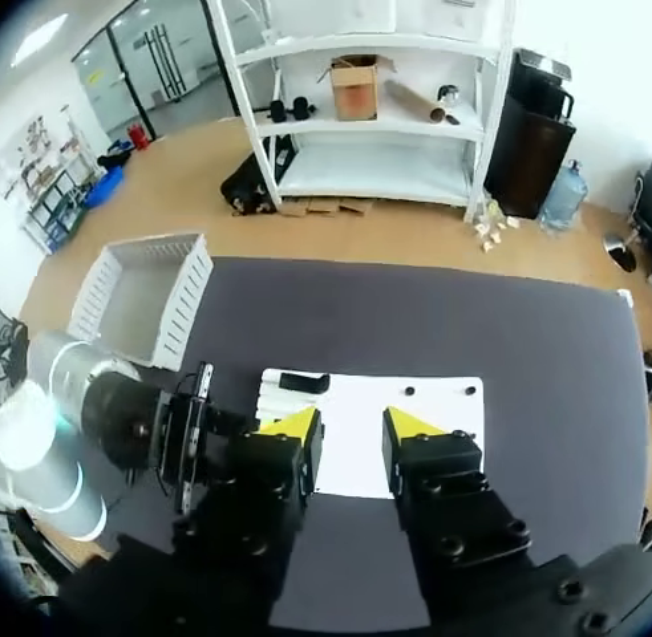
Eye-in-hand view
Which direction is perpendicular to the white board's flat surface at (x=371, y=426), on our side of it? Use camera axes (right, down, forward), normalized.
[-0.17, -0.43, -0.88]
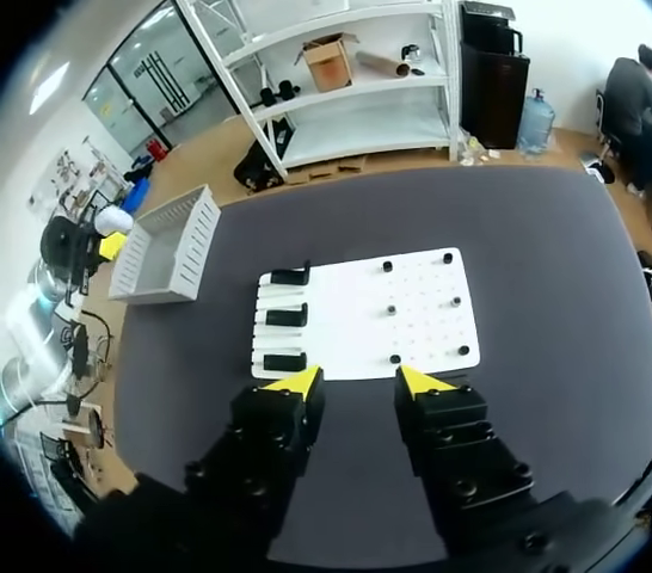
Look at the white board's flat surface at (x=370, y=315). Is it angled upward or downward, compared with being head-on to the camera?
Up.
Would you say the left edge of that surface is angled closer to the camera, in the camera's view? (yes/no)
No.
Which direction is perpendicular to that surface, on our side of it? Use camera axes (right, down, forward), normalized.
[-0.33, -0.39, -0.86]
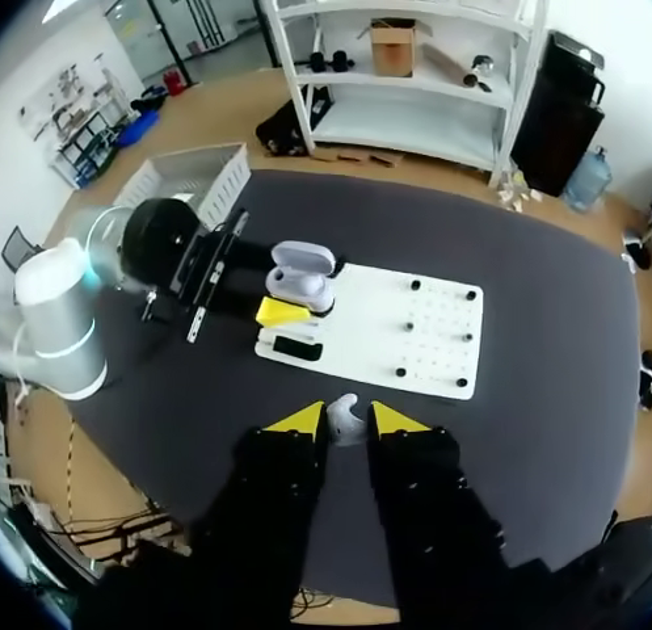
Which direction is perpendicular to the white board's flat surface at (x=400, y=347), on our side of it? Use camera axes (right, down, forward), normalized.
[-0.18, -0.32, -0.93]
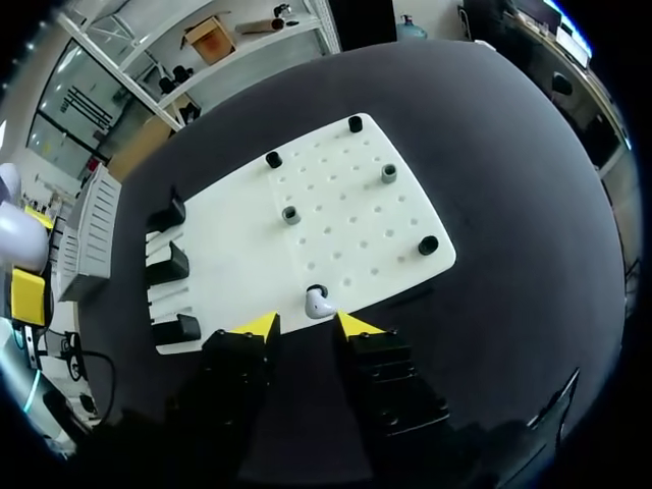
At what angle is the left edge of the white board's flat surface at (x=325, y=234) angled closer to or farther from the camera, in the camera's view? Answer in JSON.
{"direction": "farther", "degrees": 13}
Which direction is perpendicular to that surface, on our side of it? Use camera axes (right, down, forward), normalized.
[-0.21, -0.26, -0.94]
